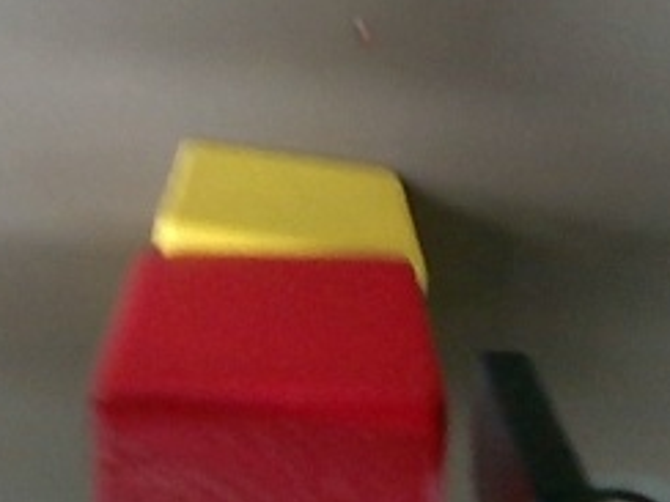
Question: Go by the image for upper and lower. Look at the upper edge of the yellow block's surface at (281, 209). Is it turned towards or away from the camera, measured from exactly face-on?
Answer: Away from the camera

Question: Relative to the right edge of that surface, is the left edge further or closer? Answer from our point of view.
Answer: Closer

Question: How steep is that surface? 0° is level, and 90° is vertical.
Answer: 84°

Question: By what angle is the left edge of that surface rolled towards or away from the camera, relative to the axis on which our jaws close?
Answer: Towards the camera by 7°

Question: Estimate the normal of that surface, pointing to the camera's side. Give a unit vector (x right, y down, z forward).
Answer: (0.13, -0.86, -0.49)

